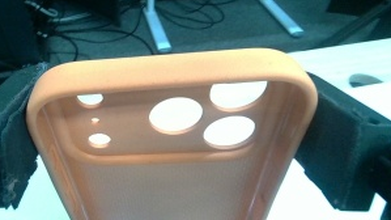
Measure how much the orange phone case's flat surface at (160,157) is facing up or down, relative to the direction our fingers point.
down by 15°
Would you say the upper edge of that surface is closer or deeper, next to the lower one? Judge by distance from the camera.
closer
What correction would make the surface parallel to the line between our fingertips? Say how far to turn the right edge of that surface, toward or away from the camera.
0°
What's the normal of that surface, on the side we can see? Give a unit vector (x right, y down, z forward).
(0.16, 0.66, -0.73)
